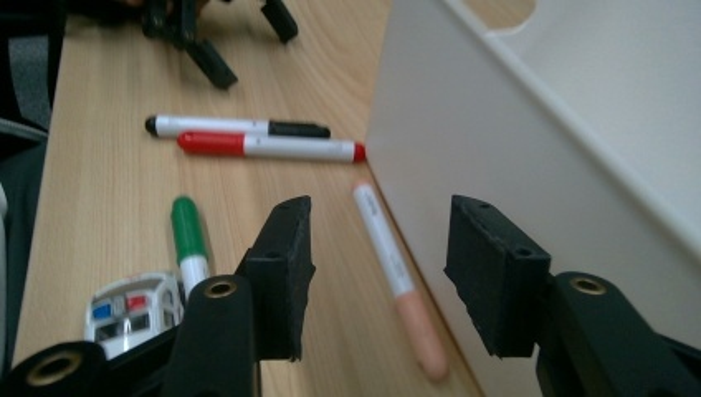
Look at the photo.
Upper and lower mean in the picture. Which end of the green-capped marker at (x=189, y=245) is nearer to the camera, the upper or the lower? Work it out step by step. Ends: upper (x=181, y=196); lower (x=198, y=295)
Axis, lower to upper (right, down, forward): (-0.37, -0.79, 0.49)
Result: Lower
